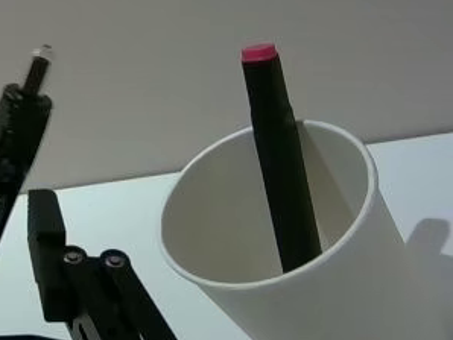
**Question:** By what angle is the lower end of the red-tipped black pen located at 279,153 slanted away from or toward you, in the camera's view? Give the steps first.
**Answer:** Ends: lower 305,270; upper 255,45
Axis, upper to lower (right, down, forward): (0.16, 0.94, 0.30)
Result: 17 degrees away from me.

